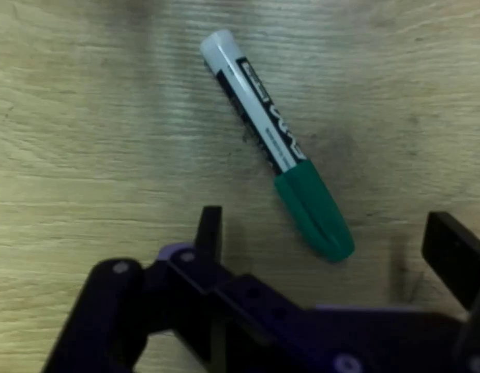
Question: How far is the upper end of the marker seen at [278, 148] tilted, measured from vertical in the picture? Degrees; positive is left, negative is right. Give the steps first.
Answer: Ends: upper [212, 34]; lower [342, 259]
Result: 30

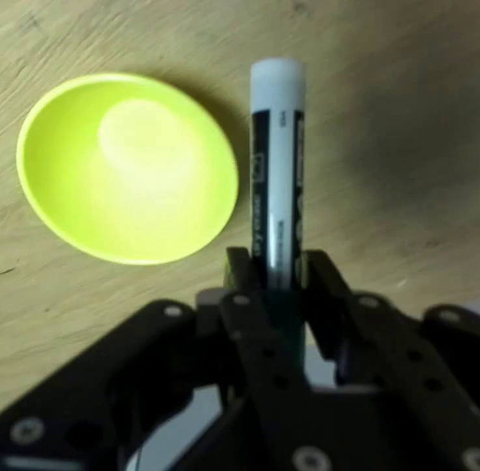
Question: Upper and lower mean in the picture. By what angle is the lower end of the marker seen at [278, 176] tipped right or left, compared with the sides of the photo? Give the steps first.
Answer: Ends: lower [277, 289]; upper [280, 57]
Result: left by 1 degree

